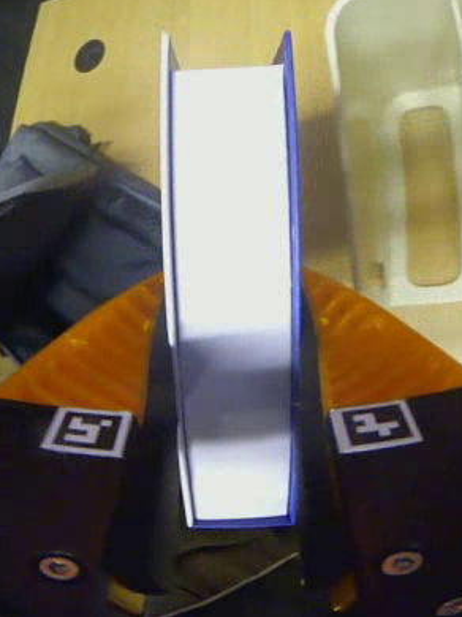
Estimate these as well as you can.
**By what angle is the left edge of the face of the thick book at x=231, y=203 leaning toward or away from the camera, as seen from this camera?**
2° away

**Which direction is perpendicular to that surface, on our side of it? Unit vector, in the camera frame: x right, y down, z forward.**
x=-0.04, y=0.28, z=-0.96

